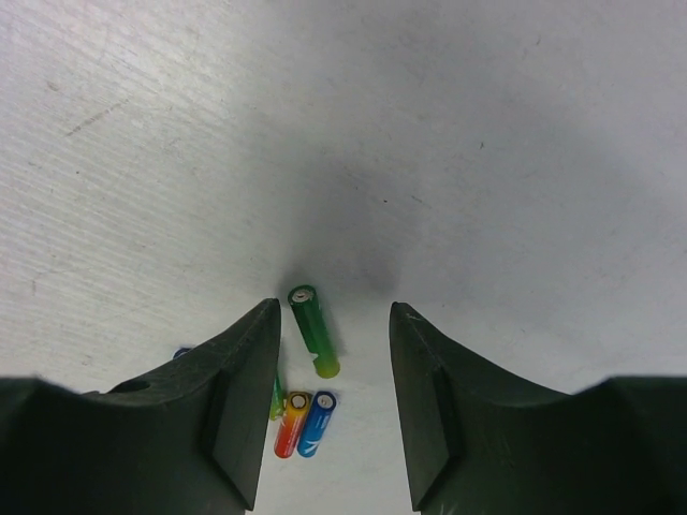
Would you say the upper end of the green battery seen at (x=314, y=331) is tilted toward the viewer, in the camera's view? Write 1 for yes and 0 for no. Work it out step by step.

Ends: upper (x=298, y=286); lower (x=331, y=377)
Axis, lower to upper (right, down, forward): [-0.22, -0.81, -0.54]
Result: 1

